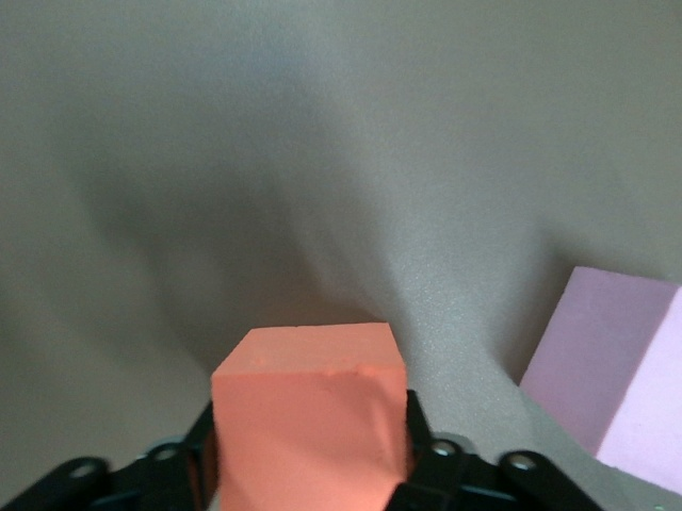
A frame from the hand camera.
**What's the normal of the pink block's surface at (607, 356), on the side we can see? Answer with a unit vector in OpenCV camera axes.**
(-0.91, -0.40, -0.05)

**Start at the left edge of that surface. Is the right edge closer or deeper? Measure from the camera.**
closer

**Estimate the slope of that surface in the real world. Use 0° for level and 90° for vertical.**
89 degrees

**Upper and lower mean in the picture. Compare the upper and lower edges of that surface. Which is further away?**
upper

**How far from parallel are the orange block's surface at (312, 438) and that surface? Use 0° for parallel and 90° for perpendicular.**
86 degrees

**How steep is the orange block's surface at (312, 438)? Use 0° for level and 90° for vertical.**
4 degrees

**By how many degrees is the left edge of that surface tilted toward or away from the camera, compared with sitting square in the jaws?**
away by 1 degree

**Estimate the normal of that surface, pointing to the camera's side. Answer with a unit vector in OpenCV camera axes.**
(-0.02, -0.01, -1.00)

